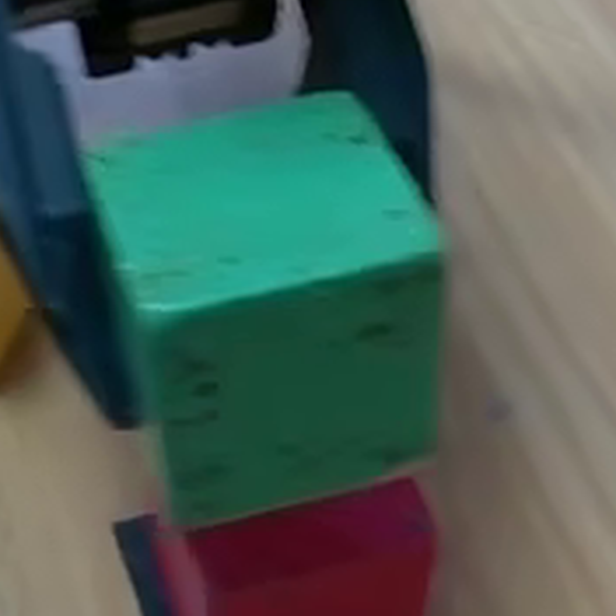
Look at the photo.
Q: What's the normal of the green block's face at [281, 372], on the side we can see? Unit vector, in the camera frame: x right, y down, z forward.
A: [0.29, 0.59, -0.75]
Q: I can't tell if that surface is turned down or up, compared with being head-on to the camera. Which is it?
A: down
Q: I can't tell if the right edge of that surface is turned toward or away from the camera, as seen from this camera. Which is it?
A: away from the camera
